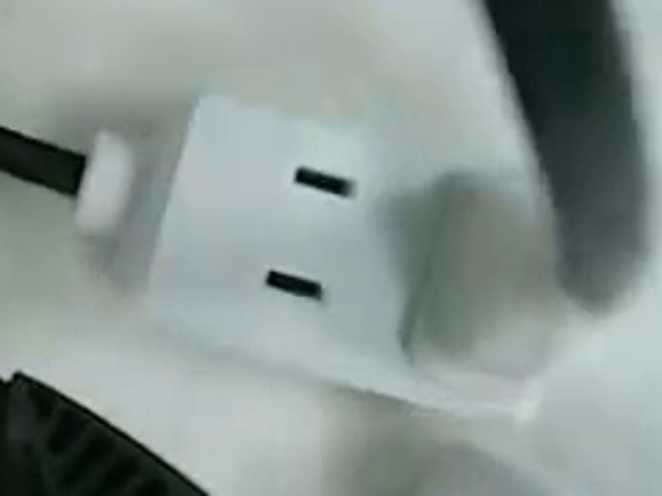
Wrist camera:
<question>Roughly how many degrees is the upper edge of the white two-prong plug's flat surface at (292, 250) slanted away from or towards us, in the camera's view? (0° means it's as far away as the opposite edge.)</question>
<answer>0 degrees</answer>
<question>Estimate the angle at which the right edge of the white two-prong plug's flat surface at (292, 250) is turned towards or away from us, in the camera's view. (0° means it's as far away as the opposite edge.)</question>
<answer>away by 10 degrees</answer>
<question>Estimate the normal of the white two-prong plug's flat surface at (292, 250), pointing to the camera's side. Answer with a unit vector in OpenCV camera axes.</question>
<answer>x=0.21, y=0.01, z=-0.98</answer>
